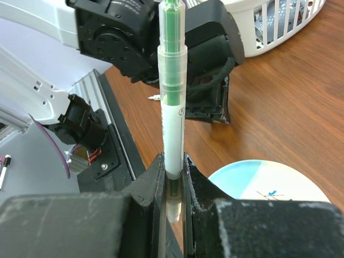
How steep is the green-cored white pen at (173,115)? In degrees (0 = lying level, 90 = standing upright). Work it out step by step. Ends: upper (172,0); lower (174,222)
Axis, lower to upper (right, down, forward): x=-0.01, y=-0.80, z=-0.60
Up: x=-0.40, y=-0.47, z=-0.79
Result: 58°
